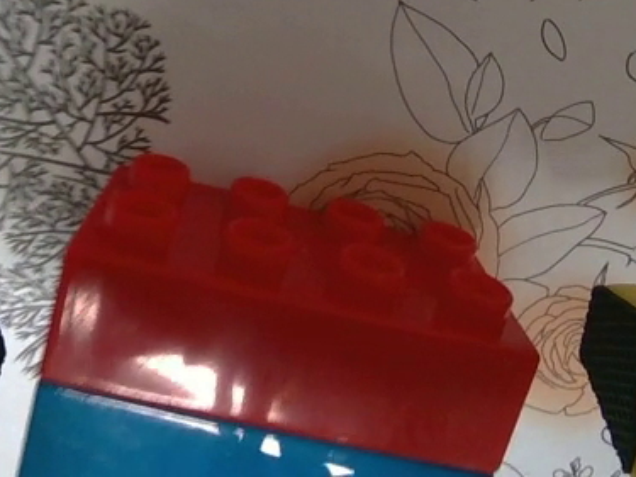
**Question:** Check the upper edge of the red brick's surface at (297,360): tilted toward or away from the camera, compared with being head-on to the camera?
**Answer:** Toward.

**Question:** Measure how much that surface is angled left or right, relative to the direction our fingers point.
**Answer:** Right by 4°.

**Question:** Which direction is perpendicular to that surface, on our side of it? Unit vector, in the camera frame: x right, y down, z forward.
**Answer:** [0.11, 0.33, -0.94]

